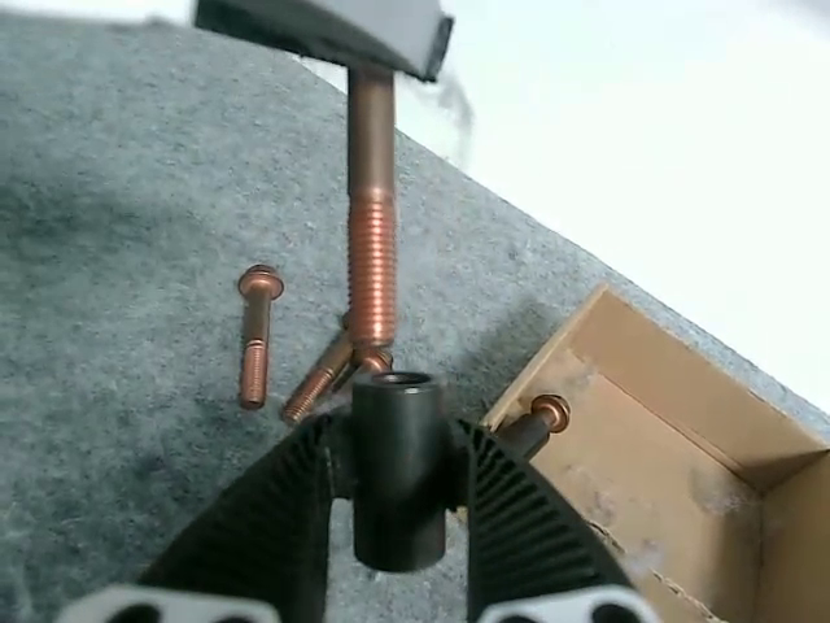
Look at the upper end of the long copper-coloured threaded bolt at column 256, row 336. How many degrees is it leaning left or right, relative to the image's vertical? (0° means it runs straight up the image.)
4° right.
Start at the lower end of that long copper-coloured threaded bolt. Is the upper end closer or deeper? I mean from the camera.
Deeper.
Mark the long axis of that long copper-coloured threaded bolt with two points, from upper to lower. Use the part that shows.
column 260, row 265 and column 251, row 409
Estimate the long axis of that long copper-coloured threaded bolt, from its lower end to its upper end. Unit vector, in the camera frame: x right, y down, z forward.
(-0.14, -0.71, 0.69)
